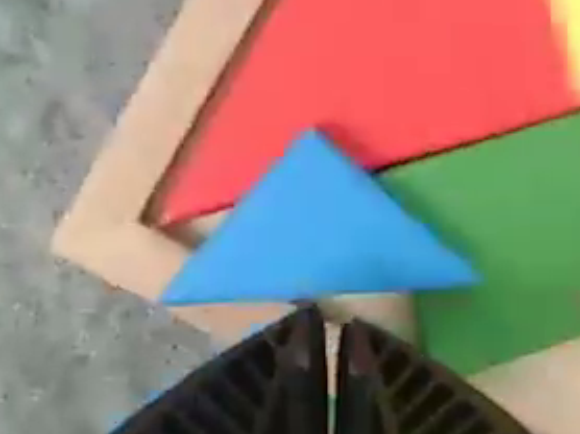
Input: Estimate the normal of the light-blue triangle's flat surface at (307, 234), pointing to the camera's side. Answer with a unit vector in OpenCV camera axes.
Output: x=-0.05, y=0.13, z=-0.99
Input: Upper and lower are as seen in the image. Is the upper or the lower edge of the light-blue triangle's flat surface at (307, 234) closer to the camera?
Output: Upper
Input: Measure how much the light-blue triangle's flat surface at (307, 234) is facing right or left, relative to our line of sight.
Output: Left by 2 deg
